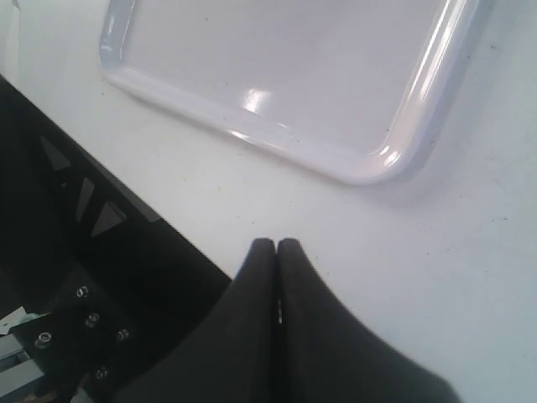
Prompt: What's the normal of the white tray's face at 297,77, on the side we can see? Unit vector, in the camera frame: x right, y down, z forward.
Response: (-0.44, 0.00, -0.90)

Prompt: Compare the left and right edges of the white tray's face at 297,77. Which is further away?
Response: Left

